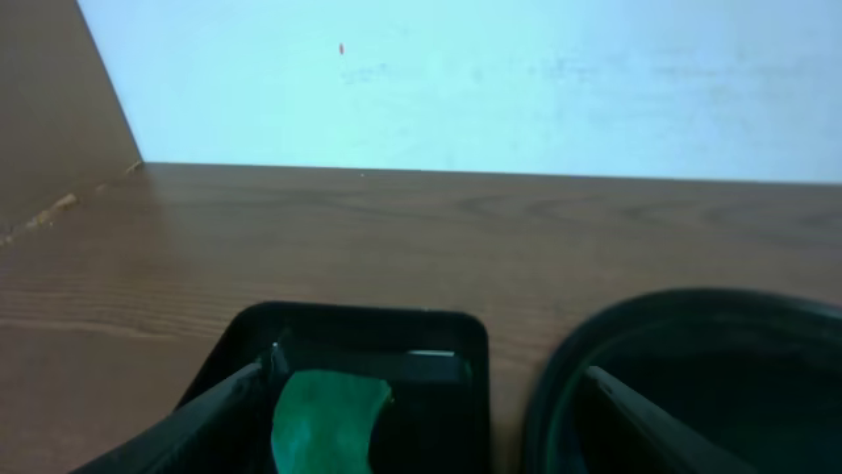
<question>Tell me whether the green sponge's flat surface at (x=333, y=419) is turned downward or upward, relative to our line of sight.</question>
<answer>upward</answer>
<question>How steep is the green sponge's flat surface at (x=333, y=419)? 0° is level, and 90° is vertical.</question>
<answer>8 deg</answer>
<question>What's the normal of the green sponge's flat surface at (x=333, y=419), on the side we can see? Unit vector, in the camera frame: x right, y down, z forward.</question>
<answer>[0.07, -0.78, -0.62]</answer>
